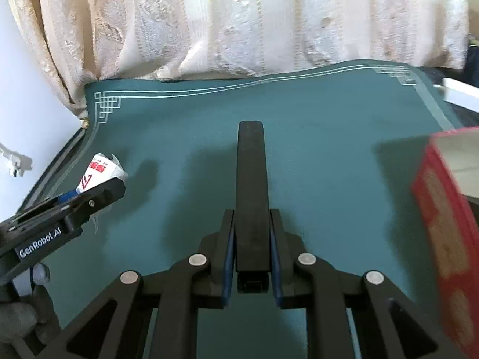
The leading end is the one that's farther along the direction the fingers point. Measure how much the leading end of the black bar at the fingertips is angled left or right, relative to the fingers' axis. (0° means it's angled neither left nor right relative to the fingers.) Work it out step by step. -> Ends: upper (251, 120); lower (253, 293)
Axis, lower to upper (right, down, forward): (0.02, -0.81, 0.59)
Fingers: (0.04, -0.34, 0.94)
Result: 0 deg
